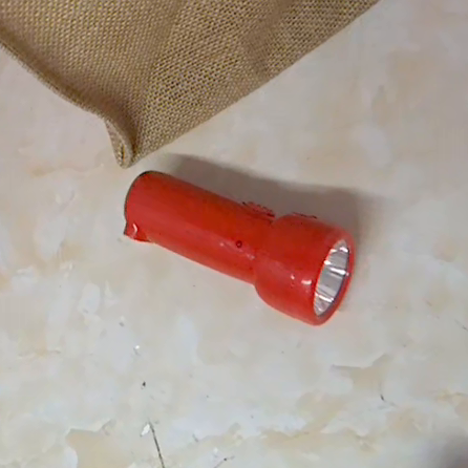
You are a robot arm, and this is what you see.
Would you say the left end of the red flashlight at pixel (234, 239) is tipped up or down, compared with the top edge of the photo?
Up.
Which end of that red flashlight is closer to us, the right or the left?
The right end.
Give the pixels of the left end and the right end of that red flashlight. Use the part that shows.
(128, 191) and (345, 290)
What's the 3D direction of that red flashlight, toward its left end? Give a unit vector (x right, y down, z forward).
(-0.79, -0.33, 0.52)
